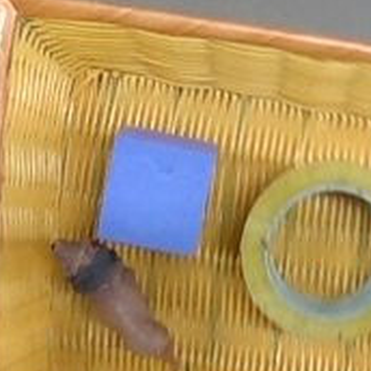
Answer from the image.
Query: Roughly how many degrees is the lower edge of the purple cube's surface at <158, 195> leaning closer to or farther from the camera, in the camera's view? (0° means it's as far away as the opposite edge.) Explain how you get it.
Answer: Normal (right, down, forward): x=0.02, y=0.12, z=-0.99
Result: 7 degrees farther from the camera
